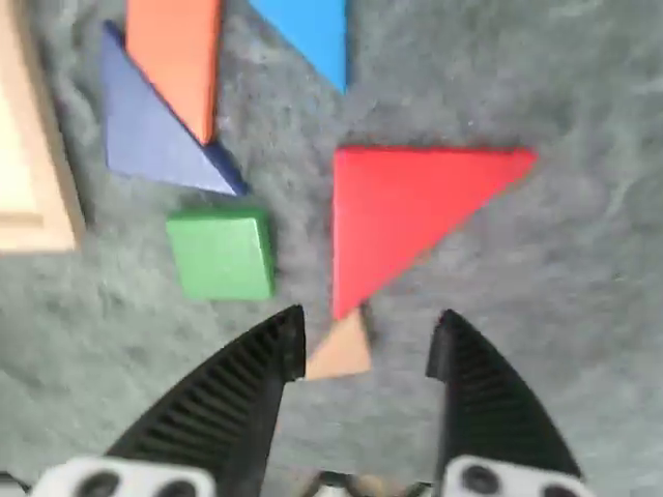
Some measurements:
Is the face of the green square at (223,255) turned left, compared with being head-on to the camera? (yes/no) Yes.
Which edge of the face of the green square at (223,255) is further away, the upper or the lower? The lower edge.
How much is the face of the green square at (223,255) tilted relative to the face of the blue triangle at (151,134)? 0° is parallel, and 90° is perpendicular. 4 degrees.
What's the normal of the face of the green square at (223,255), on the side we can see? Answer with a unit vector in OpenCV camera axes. [-0.14, 0.46, -0.88]
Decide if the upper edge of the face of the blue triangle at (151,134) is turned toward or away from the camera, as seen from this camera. Toward the camera.
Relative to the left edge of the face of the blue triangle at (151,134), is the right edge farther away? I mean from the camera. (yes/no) No.
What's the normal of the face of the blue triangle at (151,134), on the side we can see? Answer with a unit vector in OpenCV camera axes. [-0.07, 0.46, -0.88]
